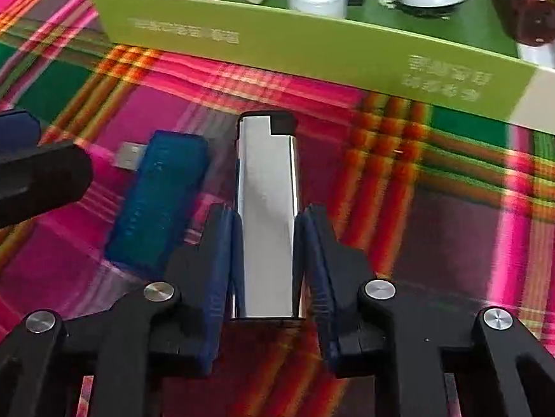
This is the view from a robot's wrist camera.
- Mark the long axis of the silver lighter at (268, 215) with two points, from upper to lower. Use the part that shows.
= (266, 111) and (270, 319)
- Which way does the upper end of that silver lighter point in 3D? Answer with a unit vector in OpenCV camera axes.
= [-0.03, -0.90, 0.43]
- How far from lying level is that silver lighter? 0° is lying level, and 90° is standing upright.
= 0 degrees.
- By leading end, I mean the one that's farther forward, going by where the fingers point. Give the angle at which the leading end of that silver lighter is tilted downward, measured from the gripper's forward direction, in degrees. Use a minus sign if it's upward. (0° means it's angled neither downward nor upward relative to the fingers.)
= -36
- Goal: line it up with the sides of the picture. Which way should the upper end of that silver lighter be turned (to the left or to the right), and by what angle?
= Turn it to the right by 1 degree.
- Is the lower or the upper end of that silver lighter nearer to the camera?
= The lower end.
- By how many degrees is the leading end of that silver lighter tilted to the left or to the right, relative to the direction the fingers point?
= To the left by 1 degree.
